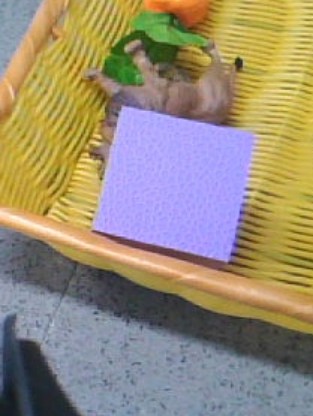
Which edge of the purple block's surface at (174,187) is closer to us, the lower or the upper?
lower
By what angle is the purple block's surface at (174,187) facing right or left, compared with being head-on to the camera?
right by 11°
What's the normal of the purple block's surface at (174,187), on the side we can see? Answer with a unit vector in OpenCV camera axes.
(0.16, -0.23, -0.96)
